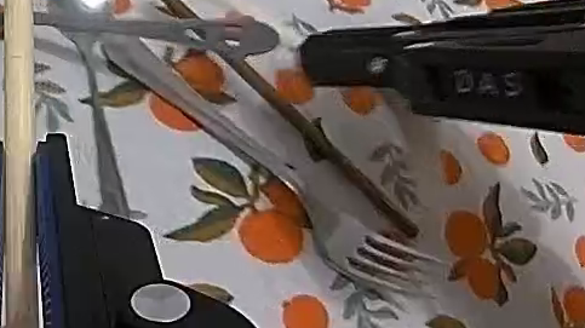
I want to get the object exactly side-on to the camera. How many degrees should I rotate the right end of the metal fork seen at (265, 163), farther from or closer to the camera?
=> turn it 5° farther from the camera
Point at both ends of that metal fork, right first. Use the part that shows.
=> (416, 294) and (111, 31)
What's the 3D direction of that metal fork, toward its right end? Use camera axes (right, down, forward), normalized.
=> (0.76, 0.65, -0.05)
